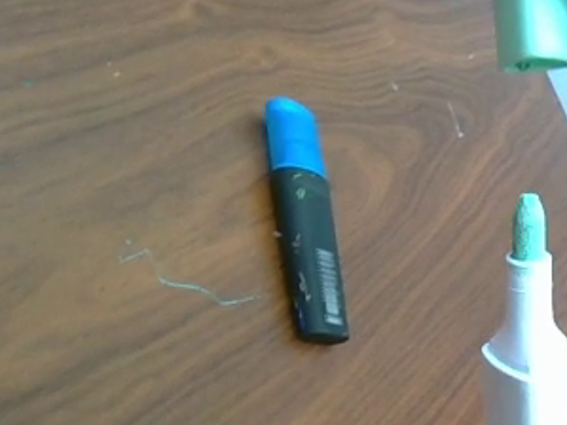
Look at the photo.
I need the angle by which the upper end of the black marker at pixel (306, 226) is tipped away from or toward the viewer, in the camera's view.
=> 25° away
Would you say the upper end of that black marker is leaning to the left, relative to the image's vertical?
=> Yes
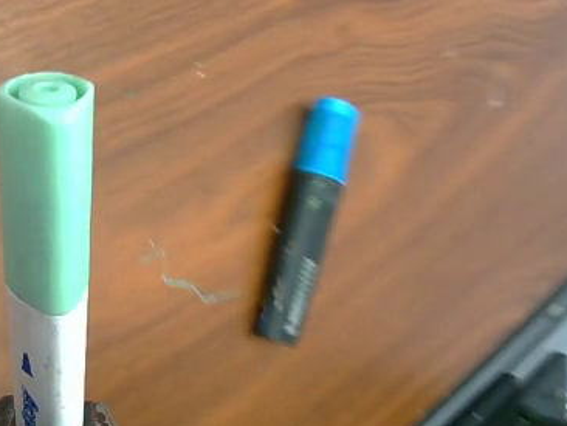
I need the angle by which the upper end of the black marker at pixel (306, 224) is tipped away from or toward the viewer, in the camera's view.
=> 8° away
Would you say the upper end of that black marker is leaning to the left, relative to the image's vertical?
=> No
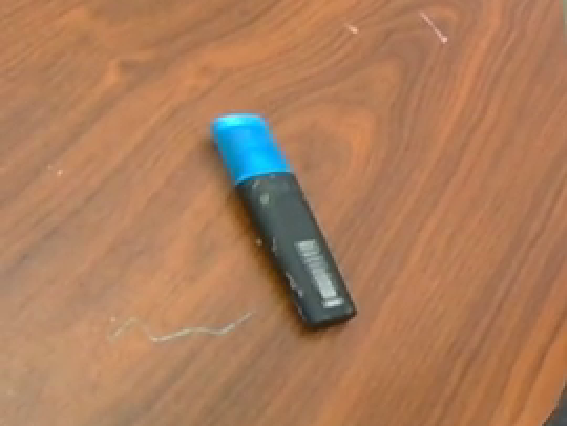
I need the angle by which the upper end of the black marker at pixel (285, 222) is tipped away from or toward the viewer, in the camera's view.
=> 21° away
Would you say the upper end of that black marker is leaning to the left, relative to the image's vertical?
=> Yes
